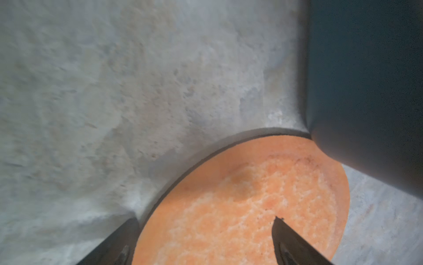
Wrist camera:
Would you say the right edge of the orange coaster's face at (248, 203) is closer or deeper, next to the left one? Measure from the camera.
deeper
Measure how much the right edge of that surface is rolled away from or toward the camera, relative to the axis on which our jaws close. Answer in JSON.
{"direction": "away", "degrees": 16}
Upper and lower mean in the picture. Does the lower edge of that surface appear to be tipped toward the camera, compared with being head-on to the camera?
no
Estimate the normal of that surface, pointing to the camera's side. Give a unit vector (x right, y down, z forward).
x=0.30, y=0.25, z=-0.92
